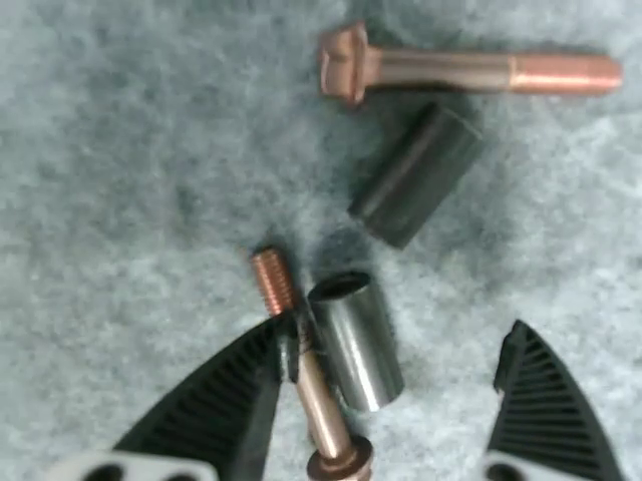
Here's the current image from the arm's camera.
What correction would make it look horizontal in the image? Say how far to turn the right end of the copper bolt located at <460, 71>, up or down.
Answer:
turn it up by 3 degrees
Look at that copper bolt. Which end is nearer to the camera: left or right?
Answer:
left
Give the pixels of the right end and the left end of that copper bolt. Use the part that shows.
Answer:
<622, 79> and <319, 65>
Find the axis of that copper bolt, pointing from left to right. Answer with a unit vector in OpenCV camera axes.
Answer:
x=0.99, y=0.00, z=0.11
